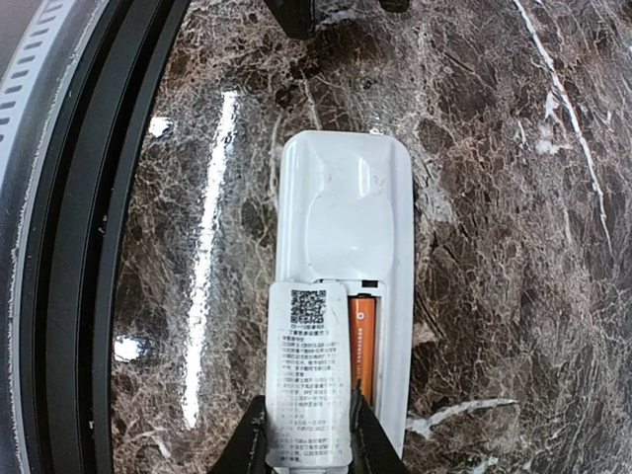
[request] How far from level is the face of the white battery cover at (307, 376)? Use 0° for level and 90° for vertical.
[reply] 23 degrees
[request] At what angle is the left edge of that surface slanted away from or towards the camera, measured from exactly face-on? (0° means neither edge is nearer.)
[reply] towards by 3 degrees
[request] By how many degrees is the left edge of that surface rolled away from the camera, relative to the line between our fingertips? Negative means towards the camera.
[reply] -3
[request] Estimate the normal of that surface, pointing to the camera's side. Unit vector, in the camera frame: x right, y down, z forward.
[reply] (0.07, -0.51, -0.86)
